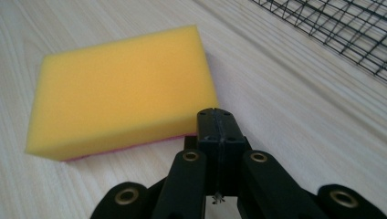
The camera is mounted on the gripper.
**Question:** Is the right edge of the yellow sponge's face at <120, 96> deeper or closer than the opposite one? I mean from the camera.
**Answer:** Closer

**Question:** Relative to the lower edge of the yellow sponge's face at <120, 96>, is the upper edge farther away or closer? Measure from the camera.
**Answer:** Farther away

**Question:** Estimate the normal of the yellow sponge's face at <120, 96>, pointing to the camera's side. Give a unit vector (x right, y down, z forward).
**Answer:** x=-0.10, y=-0.41, z=-0.91

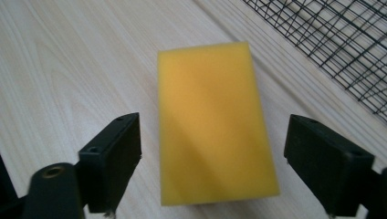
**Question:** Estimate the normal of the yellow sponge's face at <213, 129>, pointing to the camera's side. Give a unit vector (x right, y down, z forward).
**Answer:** x=-0.08, y=-0.30, z=-0.95

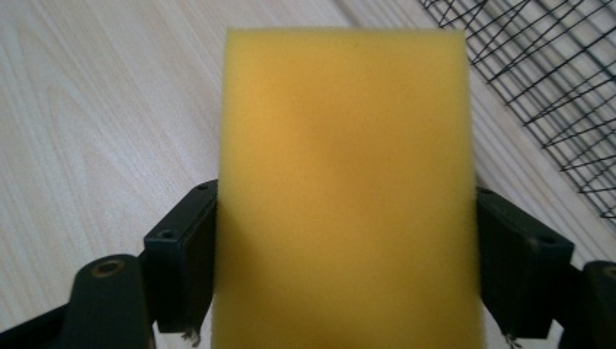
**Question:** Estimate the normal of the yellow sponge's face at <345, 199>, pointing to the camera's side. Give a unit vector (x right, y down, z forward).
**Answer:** x=0.01, y=-0.10, z=-1.00

